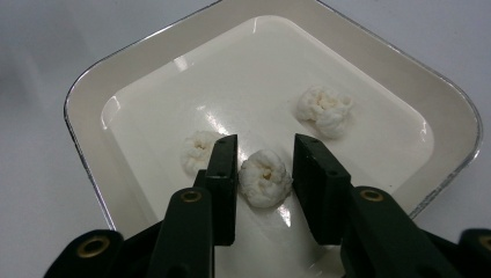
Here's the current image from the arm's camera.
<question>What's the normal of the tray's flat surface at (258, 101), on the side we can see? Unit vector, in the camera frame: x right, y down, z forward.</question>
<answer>(-0.08, -0.50, -0.86)</answer>
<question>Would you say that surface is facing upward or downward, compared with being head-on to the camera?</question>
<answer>Upward.</answer>
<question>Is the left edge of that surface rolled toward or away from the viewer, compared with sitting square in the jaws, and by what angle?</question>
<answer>5 deg away from the viewer.</answer>
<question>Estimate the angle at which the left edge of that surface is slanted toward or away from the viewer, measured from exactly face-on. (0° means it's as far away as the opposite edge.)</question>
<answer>3 deg away from the viewer.</answer>
